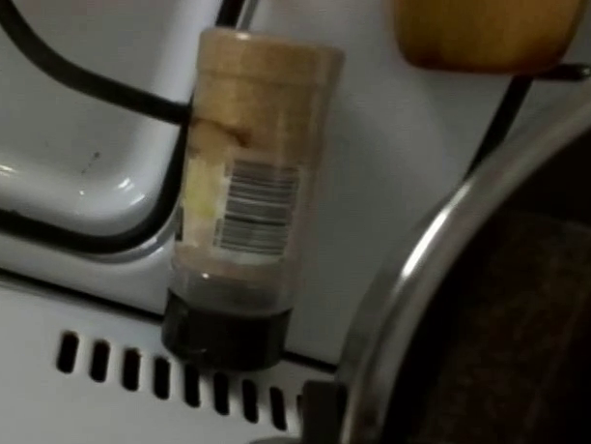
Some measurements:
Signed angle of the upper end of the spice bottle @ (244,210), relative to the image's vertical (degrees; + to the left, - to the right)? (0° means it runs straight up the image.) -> -7
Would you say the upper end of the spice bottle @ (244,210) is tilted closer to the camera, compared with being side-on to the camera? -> yes
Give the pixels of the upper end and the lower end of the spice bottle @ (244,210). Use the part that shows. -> (266,35) and (224,370)
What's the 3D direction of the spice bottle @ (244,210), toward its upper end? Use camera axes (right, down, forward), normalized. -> [0.14, -0.97, -0.18]
